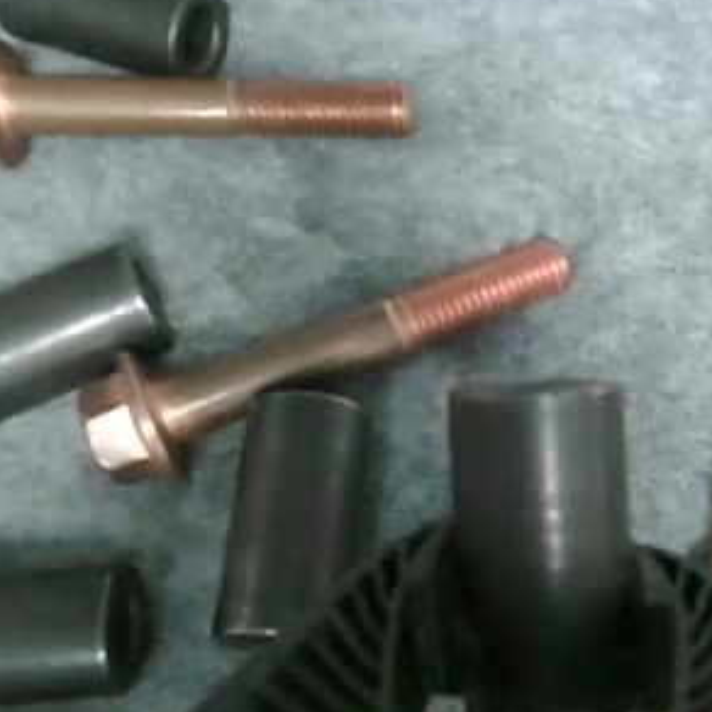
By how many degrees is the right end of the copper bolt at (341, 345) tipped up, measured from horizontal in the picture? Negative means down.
21
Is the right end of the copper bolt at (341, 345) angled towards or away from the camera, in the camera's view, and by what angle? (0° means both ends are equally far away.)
away from the camera by 4°
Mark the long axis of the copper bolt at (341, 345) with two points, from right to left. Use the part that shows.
(569, 258) and (86, 441)
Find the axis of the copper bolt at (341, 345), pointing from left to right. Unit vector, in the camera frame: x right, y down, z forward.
(0.93, -0.37, 0.07)
